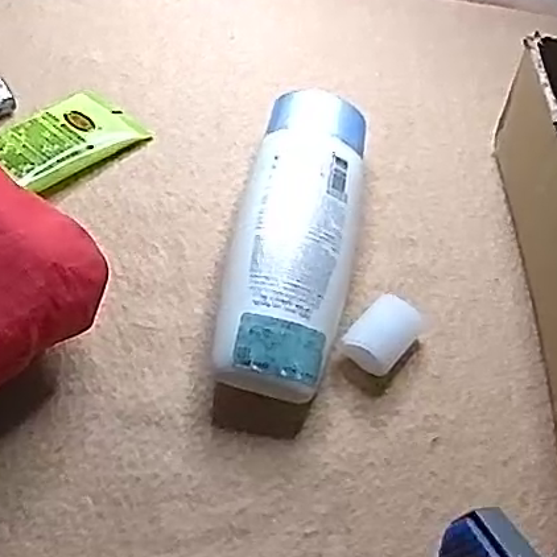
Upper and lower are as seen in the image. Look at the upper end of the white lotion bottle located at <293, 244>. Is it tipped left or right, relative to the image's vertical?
Right
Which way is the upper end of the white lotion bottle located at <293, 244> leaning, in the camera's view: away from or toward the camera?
Away
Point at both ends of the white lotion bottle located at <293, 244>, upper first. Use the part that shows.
<320, 91> and <262, 396>
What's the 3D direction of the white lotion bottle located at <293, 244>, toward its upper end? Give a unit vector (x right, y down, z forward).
(0.17, -0.80, 0.57)
